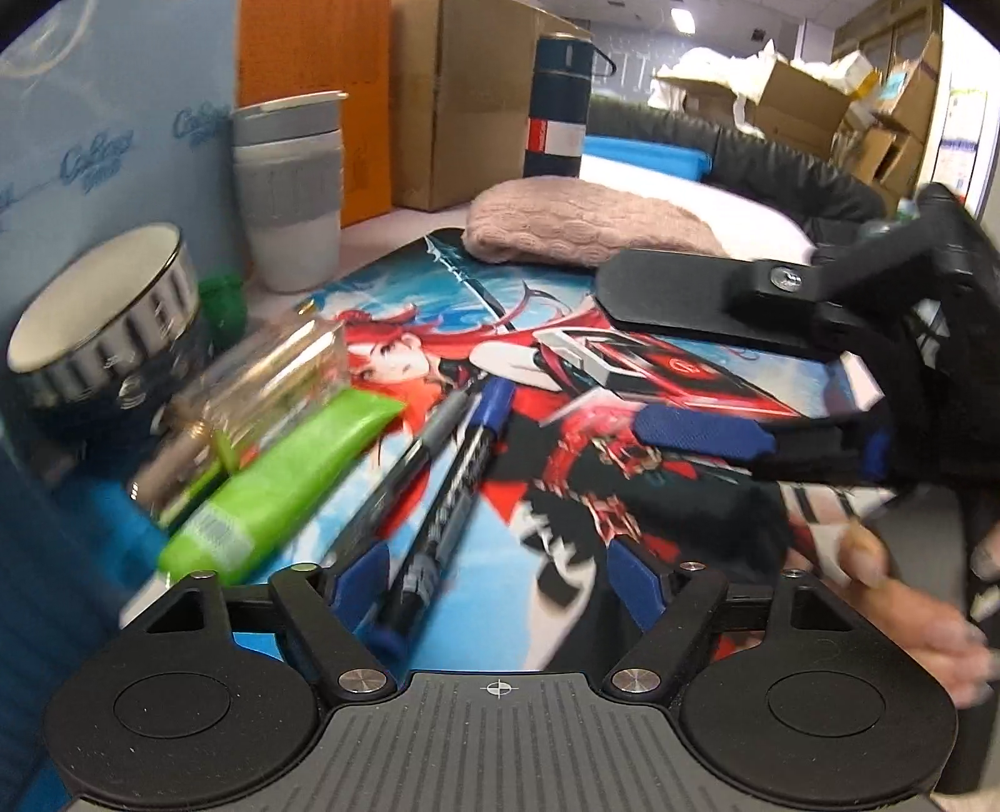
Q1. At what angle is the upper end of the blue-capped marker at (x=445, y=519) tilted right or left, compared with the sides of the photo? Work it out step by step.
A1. Ends: upper (x=507, y=380); lower (x=384, y=659)
Result: right by 24 deg

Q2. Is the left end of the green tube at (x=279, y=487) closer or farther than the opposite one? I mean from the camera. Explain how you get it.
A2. Ends: left (x=177, y=592); right (x=389, y=386)
Axis, right to left (right, down, forward): x=-0.36, y=0.49, z=-0.79
Result: closer

